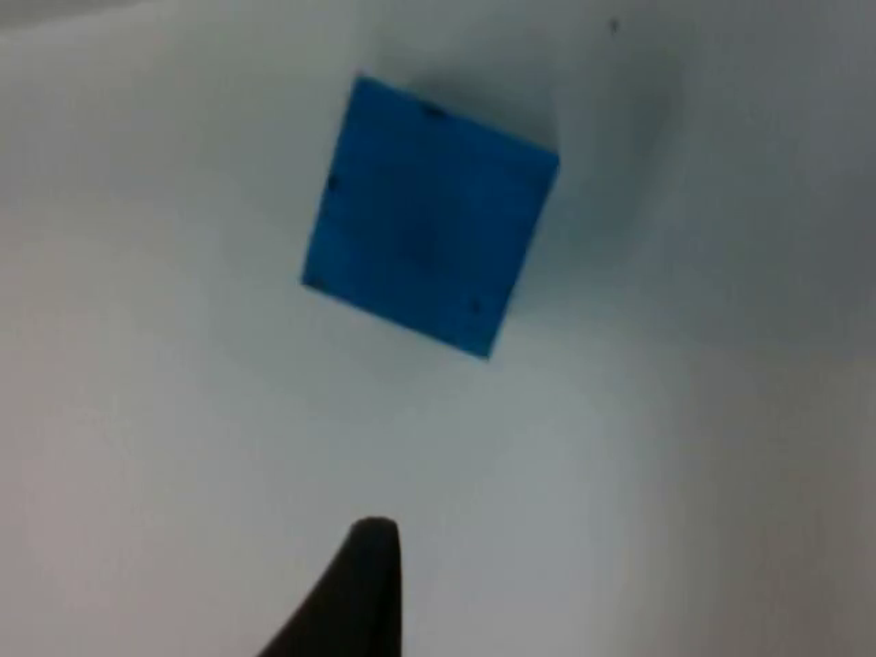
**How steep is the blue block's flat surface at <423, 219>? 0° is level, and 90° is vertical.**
2 degrees

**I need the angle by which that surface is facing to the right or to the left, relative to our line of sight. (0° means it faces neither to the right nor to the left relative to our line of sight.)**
left by 10 degrees

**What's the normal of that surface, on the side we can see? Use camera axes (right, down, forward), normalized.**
[-0.15, 0.16, -0.98]

